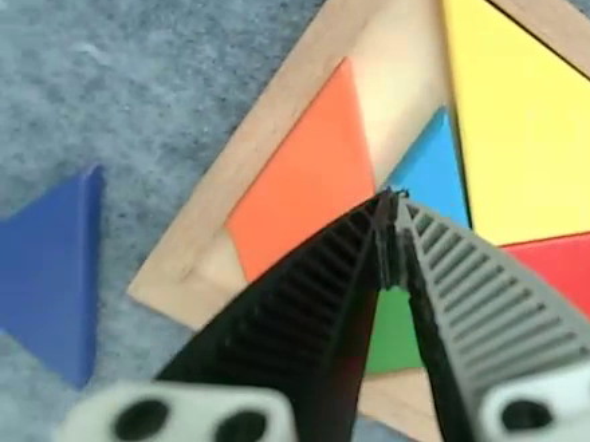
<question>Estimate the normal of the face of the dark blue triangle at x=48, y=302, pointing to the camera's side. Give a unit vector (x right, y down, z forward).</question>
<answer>(-0.12, 0.51, -0.85)</answer>
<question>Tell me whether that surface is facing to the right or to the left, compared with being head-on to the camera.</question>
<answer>to the left</answer>
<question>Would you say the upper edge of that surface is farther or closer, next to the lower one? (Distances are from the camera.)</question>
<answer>closer</answer>
